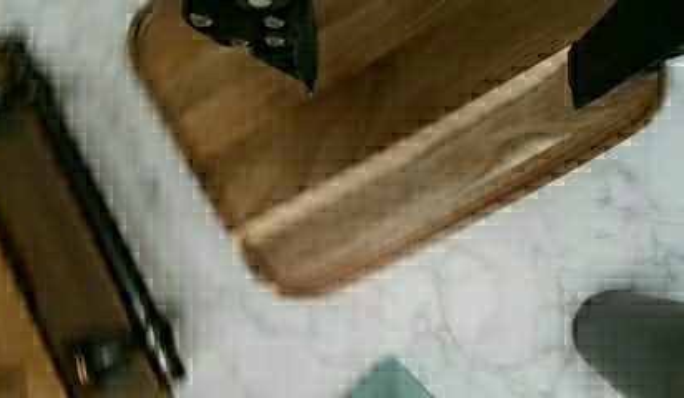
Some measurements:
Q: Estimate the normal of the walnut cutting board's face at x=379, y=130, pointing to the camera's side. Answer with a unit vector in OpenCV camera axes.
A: (-0.07, 0.00, -1.00)
